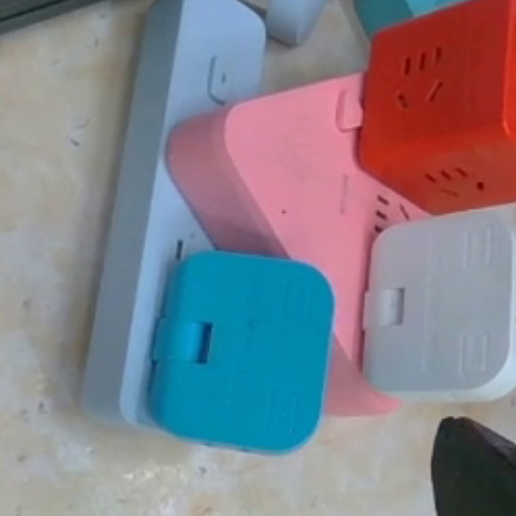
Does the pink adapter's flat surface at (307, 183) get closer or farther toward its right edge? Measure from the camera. farther
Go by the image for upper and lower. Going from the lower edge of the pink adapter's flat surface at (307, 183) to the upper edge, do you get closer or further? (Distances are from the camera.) further
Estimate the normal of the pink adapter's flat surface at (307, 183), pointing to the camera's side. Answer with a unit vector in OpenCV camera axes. (0.70, -0.18, -0.69)
